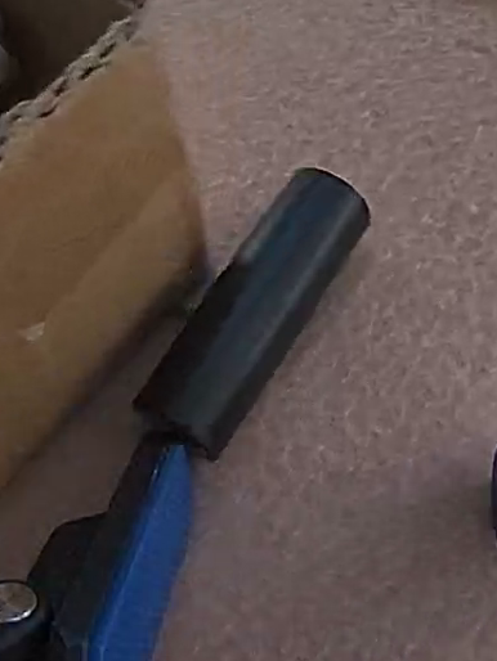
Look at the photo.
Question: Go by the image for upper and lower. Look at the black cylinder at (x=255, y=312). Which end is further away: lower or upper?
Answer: The upper end

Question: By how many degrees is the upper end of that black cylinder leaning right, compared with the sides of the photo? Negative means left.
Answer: 36

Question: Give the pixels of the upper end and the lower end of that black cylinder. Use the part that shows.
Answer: (x=348, y=184) and (x=164, y=441)

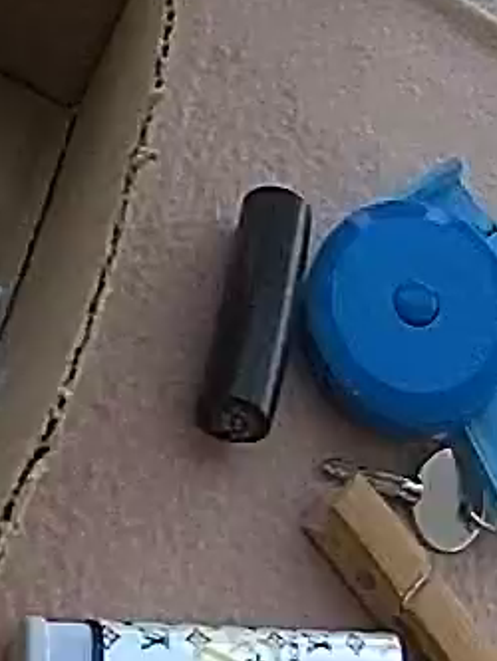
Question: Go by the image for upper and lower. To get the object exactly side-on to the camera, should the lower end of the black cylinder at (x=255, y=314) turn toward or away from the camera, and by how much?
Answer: Turn it 34 degrees away from the camera

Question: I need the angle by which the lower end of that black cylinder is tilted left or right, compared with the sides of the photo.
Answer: 11 degrees left

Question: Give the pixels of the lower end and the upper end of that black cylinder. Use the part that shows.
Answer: (x=228, y=443) and (x=277, y=184)

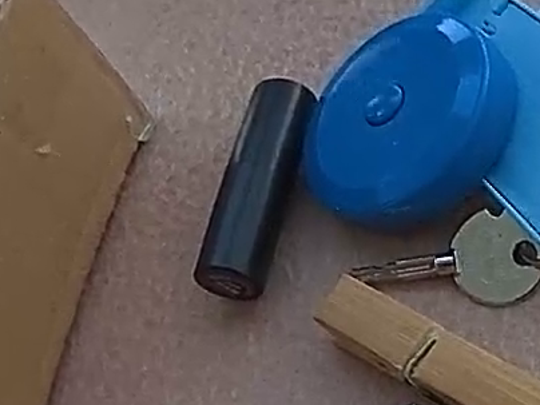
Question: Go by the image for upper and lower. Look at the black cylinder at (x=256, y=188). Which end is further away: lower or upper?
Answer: The upper end

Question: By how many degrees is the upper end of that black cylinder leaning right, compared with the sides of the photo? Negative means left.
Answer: 18

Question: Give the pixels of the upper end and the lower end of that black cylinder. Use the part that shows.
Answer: (x=293, y=80) and (x=224, y=297)

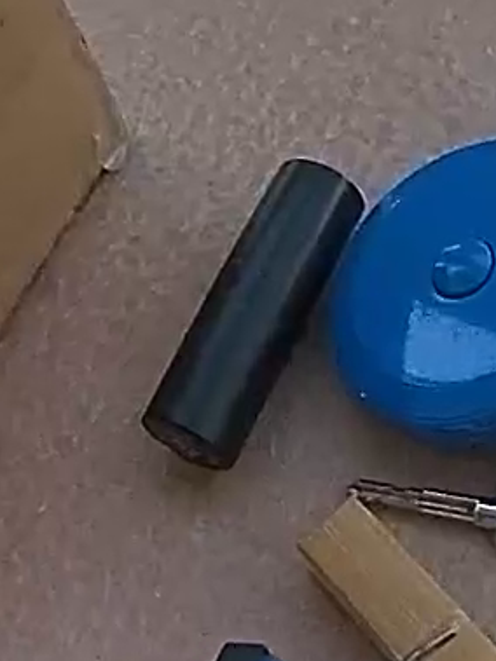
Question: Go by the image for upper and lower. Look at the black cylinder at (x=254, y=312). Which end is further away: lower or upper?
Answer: The upper end

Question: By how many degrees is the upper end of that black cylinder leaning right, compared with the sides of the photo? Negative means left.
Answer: 28

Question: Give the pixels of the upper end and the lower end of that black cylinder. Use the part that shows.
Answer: (x=333, y=170) and (x=179, y=456)

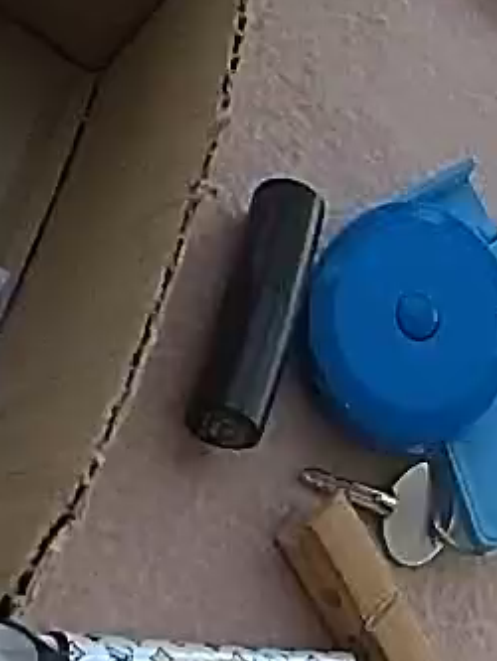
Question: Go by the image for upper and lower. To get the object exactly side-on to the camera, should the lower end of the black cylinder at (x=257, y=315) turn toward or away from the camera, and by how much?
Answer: Turn it 30 degrees away from the camera

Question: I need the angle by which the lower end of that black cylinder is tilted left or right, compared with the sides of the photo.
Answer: 17 degrees left

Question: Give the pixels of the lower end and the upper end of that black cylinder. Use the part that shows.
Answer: (x=212, y=448) and (x=295, y=179)

